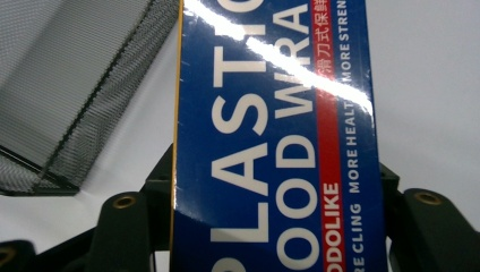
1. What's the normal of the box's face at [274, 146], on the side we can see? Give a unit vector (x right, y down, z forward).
(-0.05, -0.17, -0.98)
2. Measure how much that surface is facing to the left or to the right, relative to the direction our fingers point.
4° left
